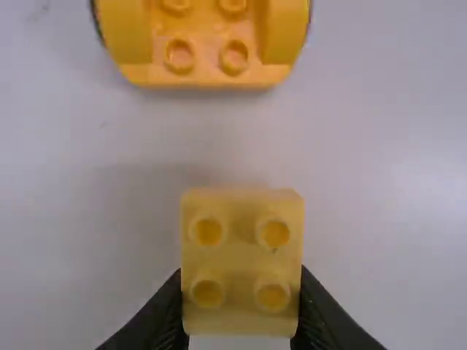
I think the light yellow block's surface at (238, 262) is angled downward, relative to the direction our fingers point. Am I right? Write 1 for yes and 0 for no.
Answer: 0
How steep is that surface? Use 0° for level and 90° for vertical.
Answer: 10°
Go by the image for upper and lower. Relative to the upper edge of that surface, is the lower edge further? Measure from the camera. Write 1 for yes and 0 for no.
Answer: 1
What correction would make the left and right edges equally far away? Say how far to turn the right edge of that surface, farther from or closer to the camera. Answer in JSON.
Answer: {"turn": "farther", "degrees": 3}
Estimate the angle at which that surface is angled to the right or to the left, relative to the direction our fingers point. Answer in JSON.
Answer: {"direction": "left", "degrees": 2}
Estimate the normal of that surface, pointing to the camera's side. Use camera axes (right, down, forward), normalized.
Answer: [-0.06, 0.10, -0.99]
